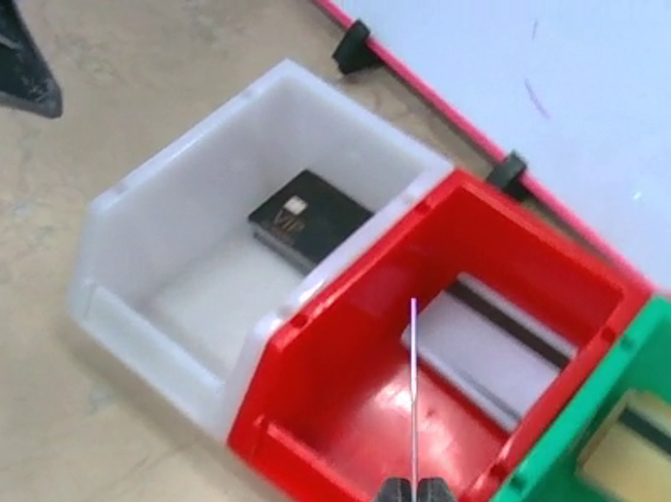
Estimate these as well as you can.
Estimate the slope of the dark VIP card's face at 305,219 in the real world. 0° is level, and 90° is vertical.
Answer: 2 deg.
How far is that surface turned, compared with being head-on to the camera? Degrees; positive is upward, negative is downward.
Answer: 39
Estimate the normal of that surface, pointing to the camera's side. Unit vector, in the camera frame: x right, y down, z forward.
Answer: x=-0.06, y=-0.60, z=-0.80
